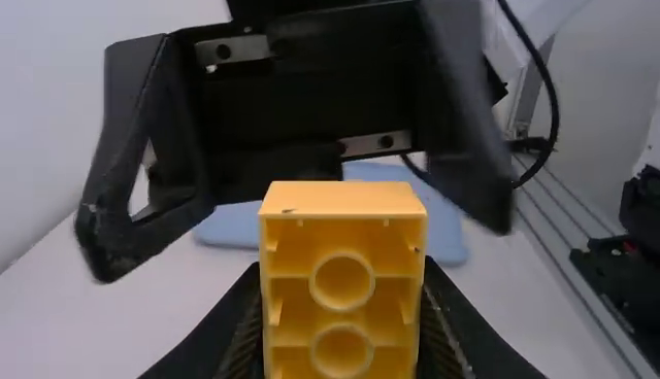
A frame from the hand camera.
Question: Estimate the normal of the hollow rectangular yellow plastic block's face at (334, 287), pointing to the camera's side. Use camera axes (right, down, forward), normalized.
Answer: (-0.01, 0.23, -0.97)

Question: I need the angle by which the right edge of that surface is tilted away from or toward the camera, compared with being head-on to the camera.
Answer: 0 degrees.

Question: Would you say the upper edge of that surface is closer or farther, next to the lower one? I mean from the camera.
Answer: Closer.

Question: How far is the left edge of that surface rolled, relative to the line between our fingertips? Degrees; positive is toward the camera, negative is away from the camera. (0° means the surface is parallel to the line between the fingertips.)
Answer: 1

